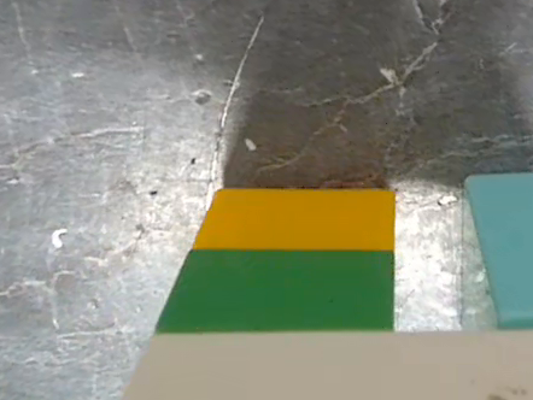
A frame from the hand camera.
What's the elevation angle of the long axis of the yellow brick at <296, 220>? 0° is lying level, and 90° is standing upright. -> 0 deg.
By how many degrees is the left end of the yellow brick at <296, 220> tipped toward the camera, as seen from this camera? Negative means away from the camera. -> -3
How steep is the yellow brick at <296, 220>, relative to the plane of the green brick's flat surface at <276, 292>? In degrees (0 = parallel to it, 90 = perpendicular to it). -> 0 deg.
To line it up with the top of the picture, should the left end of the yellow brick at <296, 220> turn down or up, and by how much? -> 0 deg.
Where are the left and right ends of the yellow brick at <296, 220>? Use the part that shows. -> <194, 219> and <396, 220>
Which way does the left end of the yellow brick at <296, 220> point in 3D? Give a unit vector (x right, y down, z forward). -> (-1.00, -0.02, 0.09)
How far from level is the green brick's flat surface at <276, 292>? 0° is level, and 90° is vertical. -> 89 deg.
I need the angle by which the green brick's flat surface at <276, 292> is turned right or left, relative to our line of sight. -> Left by 2 deg.
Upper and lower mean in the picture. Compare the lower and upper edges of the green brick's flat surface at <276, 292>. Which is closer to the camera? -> Lower.
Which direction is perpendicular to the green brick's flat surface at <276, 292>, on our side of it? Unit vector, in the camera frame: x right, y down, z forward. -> (-0.02, -0.89, -0.46)
